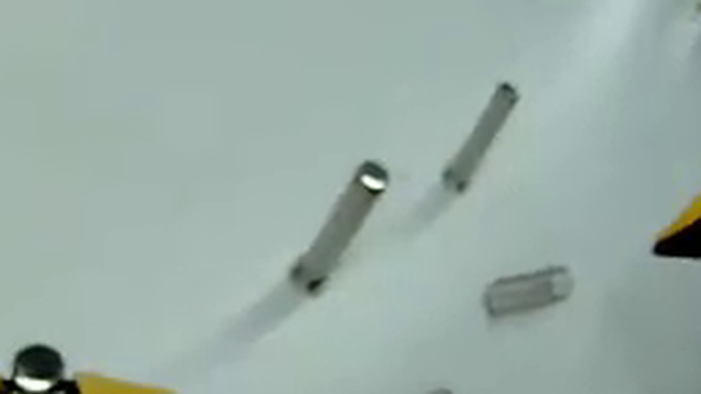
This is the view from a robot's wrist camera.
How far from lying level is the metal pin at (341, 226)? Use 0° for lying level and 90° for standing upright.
89°.
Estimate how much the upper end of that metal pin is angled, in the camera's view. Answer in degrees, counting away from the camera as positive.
-44
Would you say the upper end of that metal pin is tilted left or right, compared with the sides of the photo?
Right.
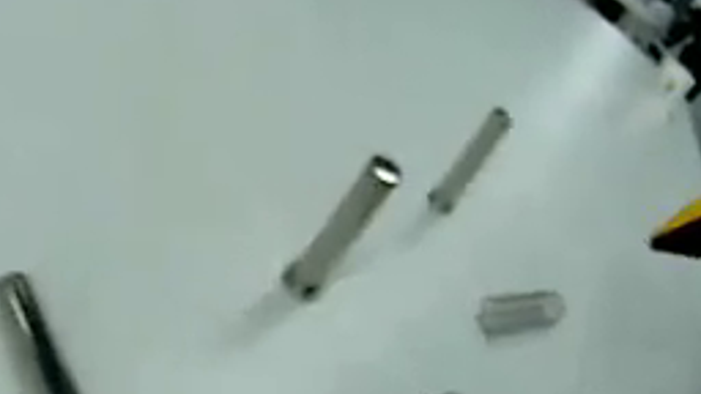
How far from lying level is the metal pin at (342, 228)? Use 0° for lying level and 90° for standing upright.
90°.
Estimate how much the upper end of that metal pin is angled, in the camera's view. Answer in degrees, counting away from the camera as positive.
-37
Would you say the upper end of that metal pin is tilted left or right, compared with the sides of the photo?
Right.
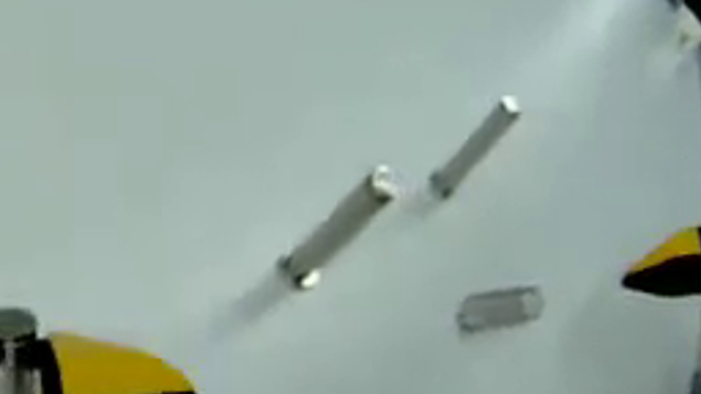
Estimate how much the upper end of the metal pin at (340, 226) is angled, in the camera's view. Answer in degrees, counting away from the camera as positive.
-43
